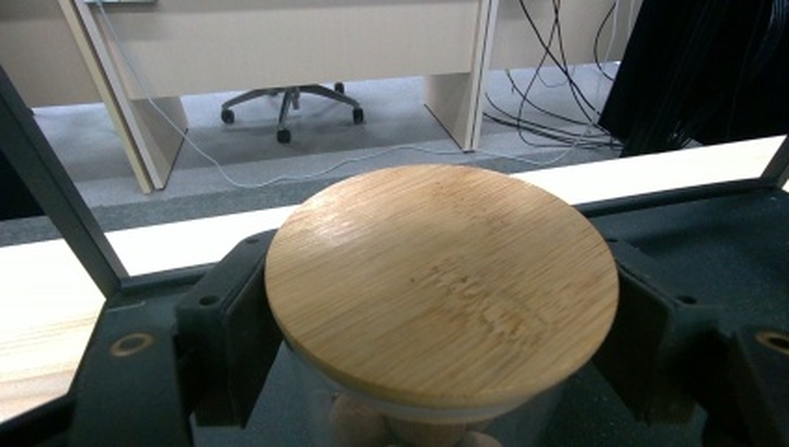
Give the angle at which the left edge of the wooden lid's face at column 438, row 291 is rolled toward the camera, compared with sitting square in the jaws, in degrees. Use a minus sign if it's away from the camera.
-2
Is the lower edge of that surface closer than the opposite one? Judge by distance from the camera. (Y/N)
Y
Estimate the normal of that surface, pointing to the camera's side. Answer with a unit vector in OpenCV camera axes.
[-0.03, -0.80, -0.60]
